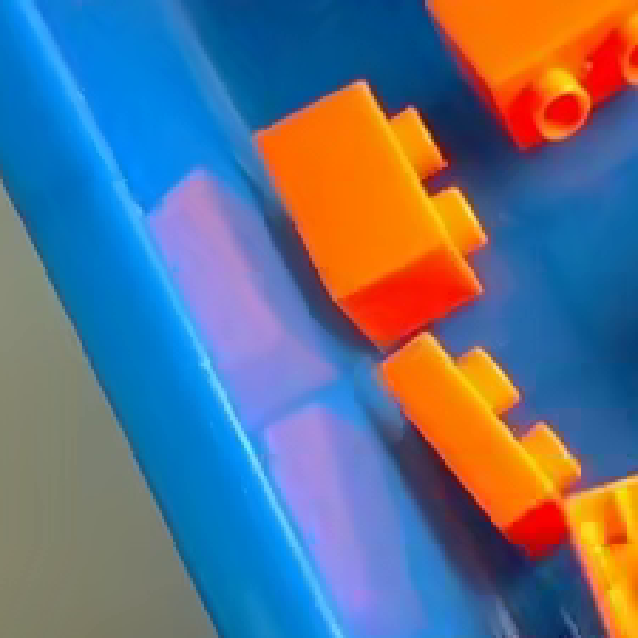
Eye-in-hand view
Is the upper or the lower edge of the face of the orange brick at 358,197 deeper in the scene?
The upper edge.
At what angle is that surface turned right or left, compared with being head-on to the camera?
Left by 20°.
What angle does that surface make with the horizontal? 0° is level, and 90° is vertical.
7°.
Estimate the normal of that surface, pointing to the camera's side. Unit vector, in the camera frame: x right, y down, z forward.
[-0.32, -0.47, -0.82]
